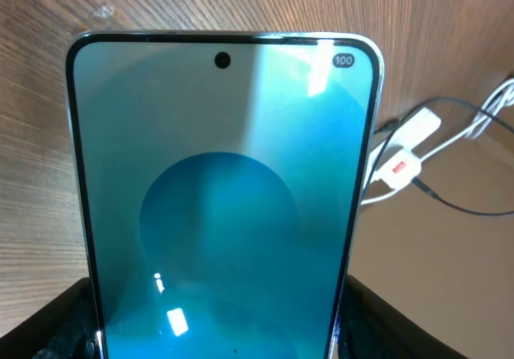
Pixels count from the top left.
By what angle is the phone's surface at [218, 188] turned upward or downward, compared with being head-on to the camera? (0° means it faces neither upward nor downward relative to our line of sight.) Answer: 20° down.
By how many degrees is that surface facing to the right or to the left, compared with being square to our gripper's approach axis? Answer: 0°.
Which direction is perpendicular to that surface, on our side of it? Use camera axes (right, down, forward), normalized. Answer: (0.11, 0.31, -0.94)
